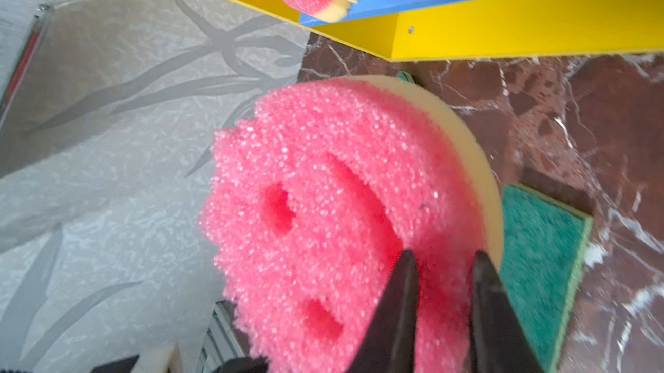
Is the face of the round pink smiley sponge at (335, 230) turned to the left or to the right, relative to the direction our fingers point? Left.
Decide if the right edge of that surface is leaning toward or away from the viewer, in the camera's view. Toward.
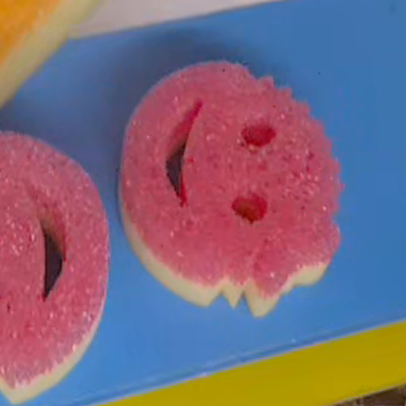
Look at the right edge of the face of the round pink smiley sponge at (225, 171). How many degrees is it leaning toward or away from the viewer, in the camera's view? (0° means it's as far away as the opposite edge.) Away by 10°.
